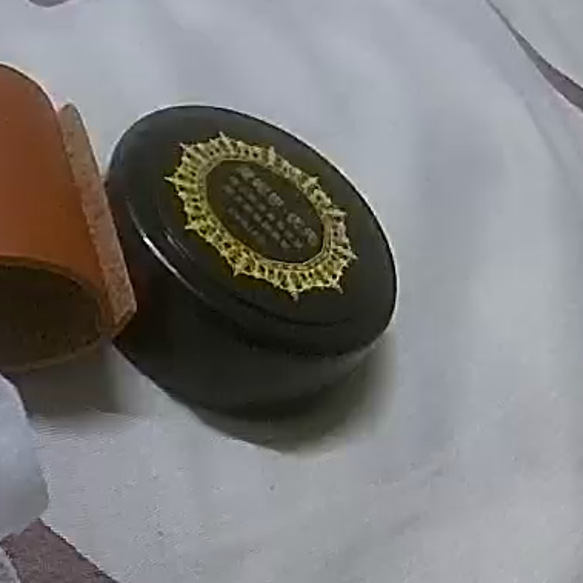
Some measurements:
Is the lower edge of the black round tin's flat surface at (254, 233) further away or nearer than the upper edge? Nearer
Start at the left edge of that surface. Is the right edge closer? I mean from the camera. No
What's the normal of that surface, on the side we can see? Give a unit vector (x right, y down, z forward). [0.46, -0.60, -0.66]
